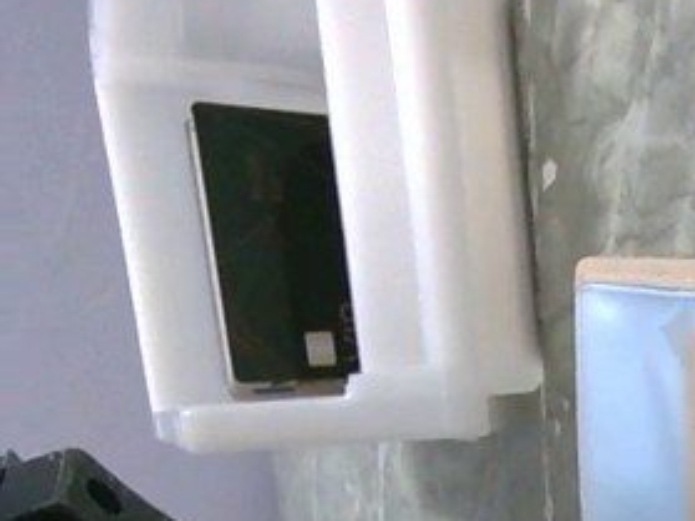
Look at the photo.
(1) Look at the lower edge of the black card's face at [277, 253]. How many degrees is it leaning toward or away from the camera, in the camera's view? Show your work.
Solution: Normal (right, down, forward): [0.16, -0.11, -0.98]
Result: 6° toward.
